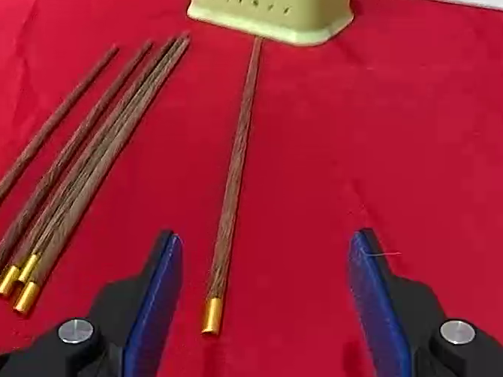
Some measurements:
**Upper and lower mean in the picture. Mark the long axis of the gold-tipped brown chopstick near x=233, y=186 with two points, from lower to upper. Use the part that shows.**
x=209, y=334 and x=258, y=38

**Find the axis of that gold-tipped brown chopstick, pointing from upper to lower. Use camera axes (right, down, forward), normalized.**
x=-0.08, y=0.70, z=-0.71

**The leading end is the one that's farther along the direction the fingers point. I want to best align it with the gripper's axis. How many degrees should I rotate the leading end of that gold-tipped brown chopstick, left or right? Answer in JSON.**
{"turn": "left", "degrees": 4}

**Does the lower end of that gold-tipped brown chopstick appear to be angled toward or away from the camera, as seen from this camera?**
toward

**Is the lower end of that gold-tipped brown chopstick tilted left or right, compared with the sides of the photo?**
left

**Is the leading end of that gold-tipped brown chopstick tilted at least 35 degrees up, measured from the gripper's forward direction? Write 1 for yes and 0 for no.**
0

